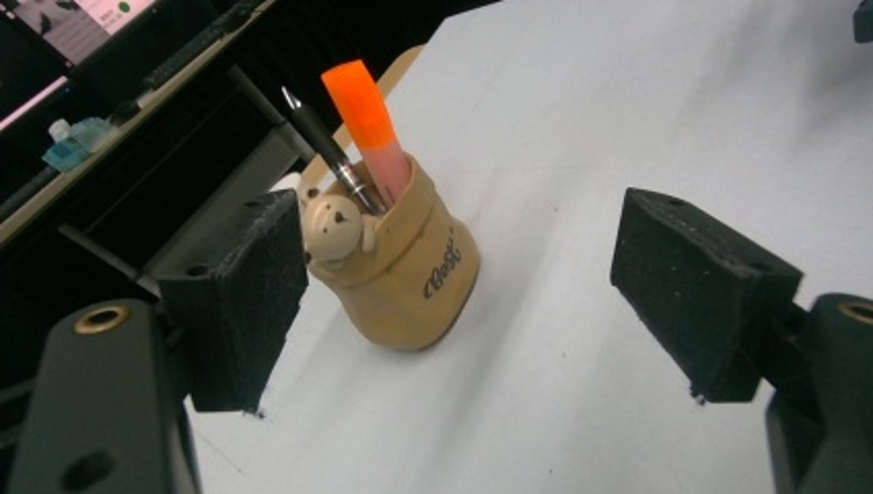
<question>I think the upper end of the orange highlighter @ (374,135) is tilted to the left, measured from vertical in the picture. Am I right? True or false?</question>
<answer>true</answer>
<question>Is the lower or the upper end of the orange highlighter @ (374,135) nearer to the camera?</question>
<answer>the upper end</answer>
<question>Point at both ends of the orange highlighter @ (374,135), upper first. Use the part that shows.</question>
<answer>(341,64) and (404,200)</answer>
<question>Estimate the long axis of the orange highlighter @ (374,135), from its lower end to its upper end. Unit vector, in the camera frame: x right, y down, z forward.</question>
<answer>x=-0.36, y=-0.81, z=-0.47</answer>
